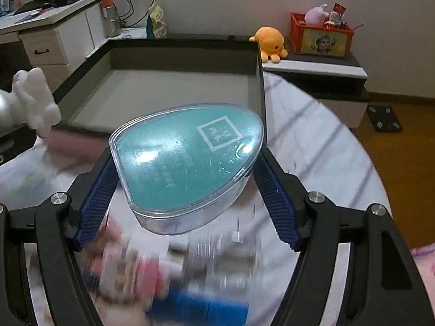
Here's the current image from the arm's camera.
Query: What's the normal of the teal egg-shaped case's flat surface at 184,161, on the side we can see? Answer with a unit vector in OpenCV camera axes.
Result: x=0.03, y=-0.50, z=-0.87
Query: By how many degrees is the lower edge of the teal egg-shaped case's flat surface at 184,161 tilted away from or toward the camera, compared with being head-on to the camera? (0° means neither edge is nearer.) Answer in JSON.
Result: {"direction": "toward", "degrees": 30}
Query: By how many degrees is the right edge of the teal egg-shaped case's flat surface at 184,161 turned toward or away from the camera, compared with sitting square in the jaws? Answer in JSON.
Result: {"direction": "toward", "degrees": 5}
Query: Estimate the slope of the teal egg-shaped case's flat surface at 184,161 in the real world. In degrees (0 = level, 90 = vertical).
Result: 7°
